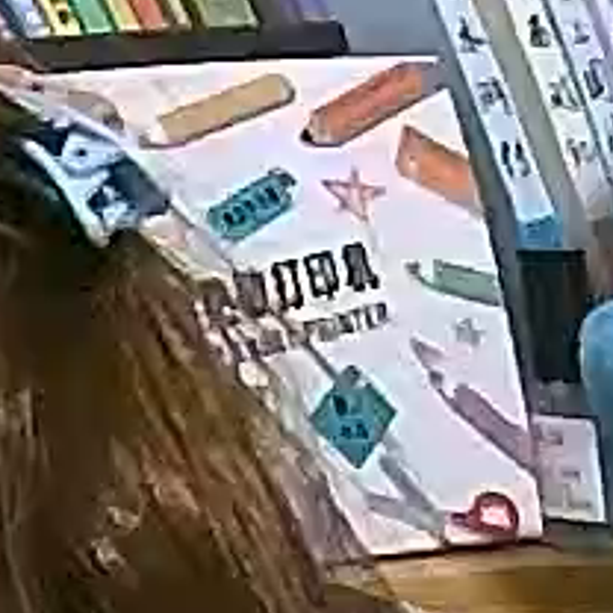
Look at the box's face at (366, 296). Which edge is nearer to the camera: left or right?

the left edge

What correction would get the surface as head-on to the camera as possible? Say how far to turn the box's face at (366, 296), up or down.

turn it 5° down

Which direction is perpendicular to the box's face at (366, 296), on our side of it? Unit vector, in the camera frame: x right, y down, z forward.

[0.50, -0.07, -0.86]

